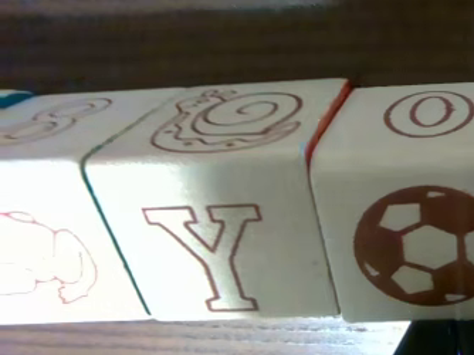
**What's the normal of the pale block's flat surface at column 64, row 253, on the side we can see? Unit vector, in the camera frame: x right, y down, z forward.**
x=-0.38, y=0.48, z=-0.79

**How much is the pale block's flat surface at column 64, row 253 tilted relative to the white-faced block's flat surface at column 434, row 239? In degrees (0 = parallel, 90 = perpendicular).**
1°.

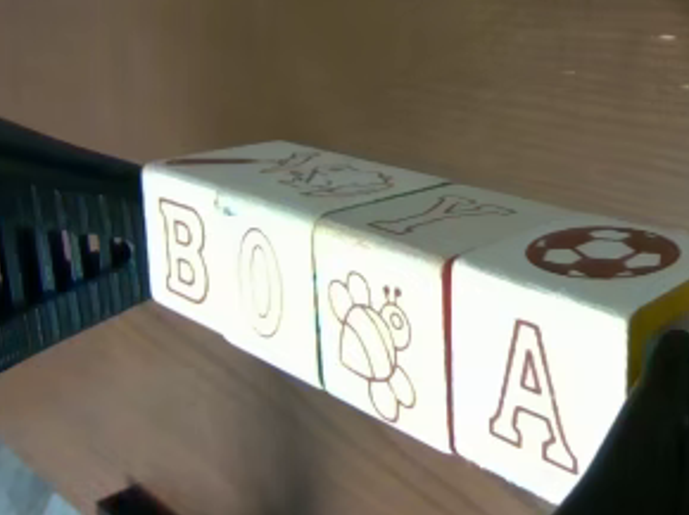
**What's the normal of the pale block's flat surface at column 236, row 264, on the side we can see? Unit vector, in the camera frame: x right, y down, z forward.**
x=-0.81, y=0.21, z=-0.55

